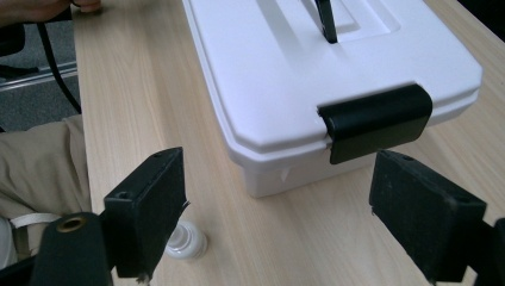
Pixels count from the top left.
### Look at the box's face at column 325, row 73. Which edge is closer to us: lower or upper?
the lower edge

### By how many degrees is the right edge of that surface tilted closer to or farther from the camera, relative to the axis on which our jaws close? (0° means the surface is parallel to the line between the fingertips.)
farther from the camera by 1°

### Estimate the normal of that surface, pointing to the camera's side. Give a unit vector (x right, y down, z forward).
(0.03, -0.44, -0.90)

